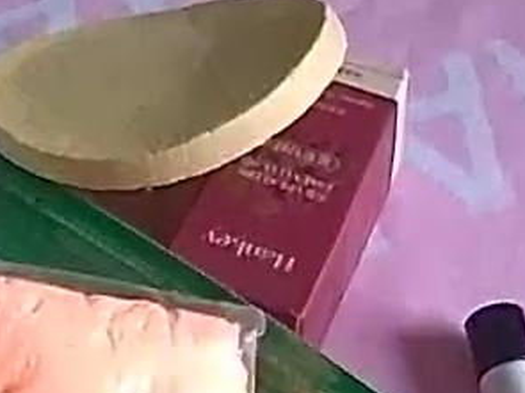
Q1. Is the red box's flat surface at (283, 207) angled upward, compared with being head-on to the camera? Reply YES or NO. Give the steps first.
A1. Normal (right, down, forward): [-0.02, -0.64, -0.76]
Result: YES

